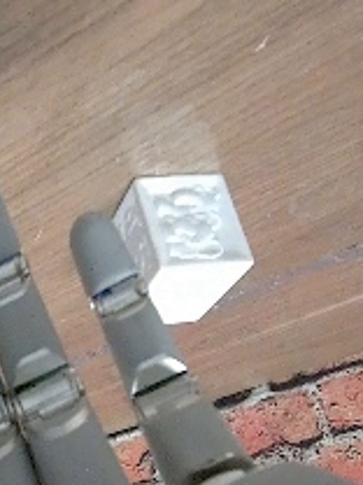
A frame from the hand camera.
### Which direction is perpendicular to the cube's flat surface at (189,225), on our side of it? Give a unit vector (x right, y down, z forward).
[0.42, -0.61, -0.67]

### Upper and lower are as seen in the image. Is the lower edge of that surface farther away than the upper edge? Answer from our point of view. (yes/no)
no

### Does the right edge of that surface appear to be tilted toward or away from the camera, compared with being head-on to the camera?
away

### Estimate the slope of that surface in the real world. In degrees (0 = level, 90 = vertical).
89°

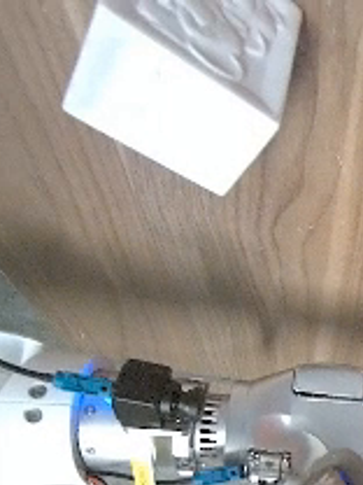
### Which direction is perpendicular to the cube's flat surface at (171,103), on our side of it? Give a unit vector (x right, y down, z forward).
[-0.22, 0.83, -0.52]

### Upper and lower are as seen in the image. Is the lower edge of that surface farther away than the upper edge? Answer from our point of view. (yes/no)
yes

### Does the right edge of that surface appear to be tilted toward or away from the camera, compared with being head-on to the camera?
toward

